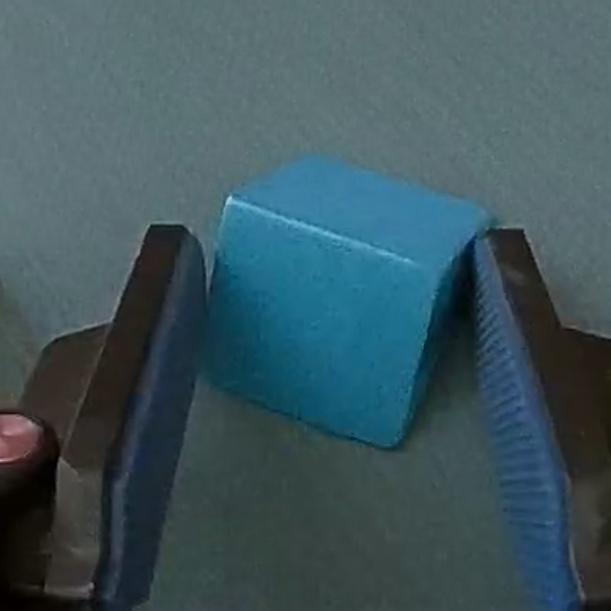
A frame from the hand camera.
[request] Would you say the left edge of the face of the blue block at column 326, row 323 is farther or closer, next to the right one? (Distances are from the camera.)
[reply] Farther.
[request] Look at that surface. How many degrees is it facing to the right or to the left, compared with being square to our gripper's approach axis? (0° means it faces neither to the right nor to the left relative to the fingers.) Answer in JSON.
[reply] {"direction": "left", "degrees": 19}
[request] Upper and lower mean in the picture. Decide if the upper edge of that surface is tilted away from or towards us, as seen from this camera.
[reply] Towards.
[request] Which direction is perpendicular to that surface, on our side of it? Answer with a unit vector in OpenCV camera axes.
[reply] [-0.34, 0.35, -0.87]
